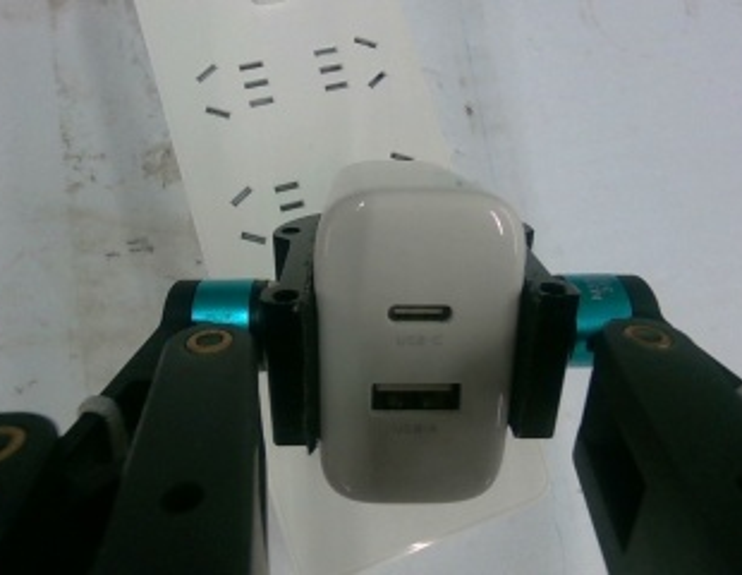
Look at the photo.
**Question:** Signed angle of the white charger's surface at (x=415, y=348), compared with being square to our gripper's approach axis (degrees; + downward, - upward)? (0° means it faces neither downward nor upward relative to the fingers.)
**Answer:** -3

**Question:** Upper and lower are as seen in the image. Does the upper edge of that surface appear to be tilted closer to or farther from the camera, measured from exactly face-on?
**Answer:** Closer to the camera

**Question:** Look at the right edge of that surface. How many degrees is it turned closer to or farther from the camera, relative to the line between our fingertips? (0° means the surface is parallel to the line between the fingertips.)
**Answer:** 0 deg

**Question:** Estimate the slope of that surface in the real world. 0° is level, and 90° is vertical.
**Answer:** 25 deg

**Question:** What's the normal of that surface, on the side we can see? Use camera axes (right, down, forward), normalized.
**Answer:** x=0.04, y=0.27, z=-0.96

